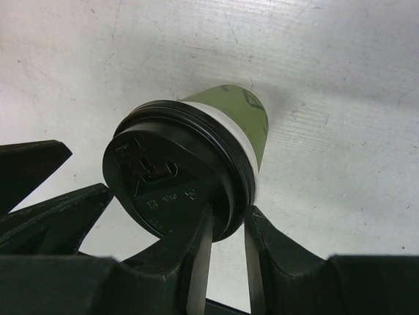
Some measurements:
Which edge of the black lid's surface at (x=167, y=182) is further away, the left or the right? The left edge
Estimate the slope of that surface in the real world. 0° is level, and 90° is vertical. 6 deg
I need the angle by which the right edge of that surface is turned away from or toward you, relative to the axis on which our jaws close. Toward me by 19 deg
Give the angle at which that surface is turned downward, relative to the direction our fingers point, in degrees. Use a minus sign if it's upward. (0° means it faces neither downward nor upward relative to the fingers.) -14
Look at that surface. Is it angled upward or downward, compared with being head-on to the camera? Downward
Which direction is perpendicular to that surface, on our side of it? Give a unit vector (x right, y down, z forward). [-0.39, 0.50, -0.78]
